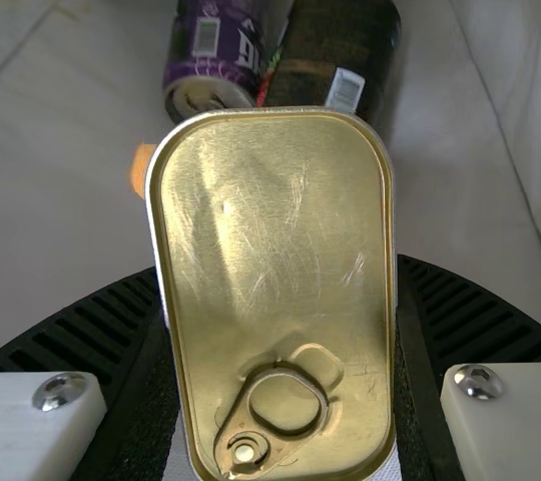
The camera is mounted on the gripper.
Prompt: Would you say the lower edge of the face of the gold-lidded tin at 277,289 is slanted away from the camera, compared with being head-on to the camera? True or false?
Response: True.

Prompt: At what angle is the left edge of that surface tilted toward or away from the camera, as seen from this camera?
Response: Away from the camera by 1°.

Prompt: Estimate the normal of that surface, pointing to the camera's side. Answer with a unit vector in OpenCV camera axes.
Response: x=-0.03, y=0.11, z=-0.99

